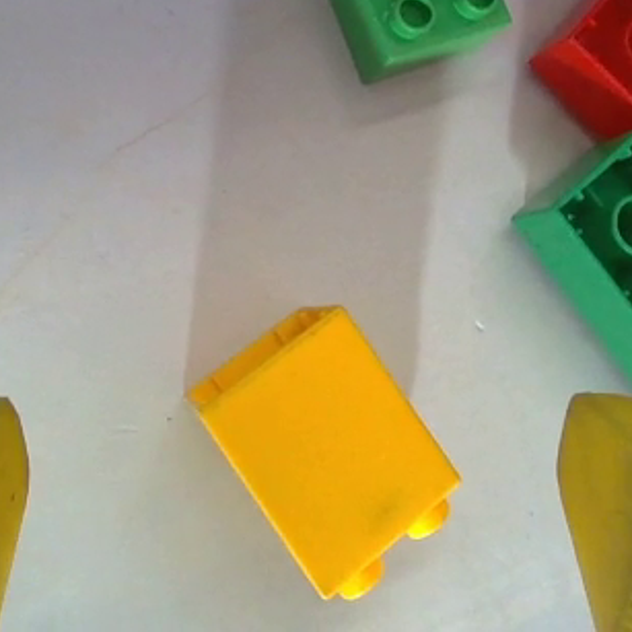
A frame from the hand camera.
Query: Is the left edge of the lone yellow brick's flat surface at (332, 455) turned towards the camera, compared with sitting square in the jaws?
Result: Yes
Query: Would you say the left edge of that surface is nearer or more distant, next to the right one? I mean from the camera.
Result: Nearer
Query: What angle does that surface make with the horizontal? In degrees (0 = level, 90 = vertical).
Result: 1°
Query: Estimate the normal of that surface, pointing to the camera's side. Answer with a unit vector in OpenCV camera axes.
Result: (0.23, -0.01, -0.97)
